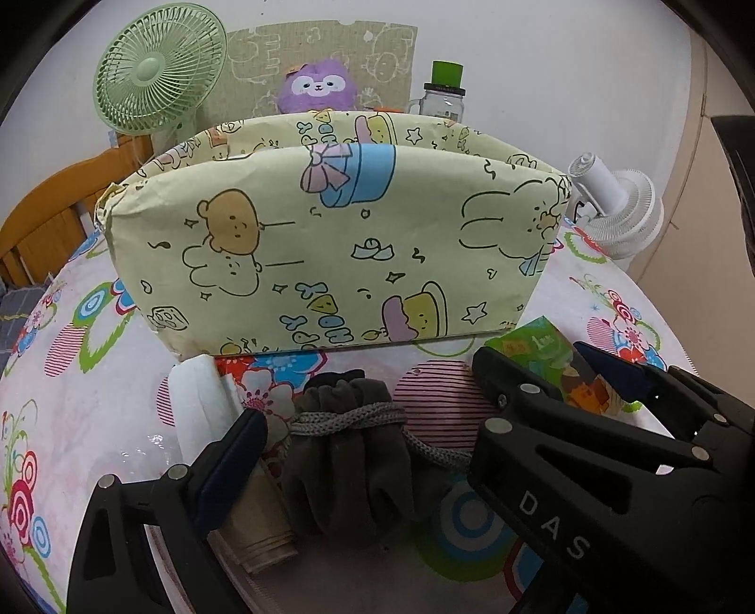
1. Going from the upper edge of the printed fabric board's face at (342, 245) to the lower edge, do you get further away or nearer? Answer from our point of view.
further away
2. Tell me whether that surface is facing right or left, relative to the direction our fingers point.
right
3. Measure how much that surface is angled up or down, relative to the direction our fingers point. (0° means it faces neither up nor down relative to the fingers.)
34 degrees down
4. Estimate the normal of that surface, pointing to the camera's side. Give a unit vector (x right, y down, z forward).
x=0.19, y=0.70, z=-0.69
